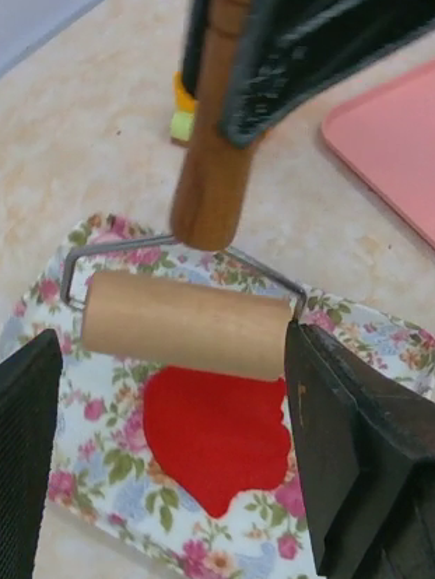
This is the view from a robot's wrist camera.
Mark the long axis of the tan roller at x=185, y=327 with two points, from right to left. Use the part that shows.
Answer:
x=288, y=346 and x=84, y=308
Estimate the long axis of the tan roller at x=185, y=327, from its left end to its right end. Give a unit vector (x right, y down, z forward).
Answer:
[0.98, 0.18, 0.12]
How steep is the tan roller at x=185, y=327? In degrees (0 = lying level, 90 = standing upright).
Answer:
15°
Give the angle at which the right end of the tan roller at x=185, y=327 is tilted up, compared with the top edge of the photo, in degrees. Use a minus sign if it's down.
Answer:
-10
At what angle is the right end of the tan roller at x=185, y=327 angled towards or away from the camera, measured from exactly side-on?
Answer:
away by 5°
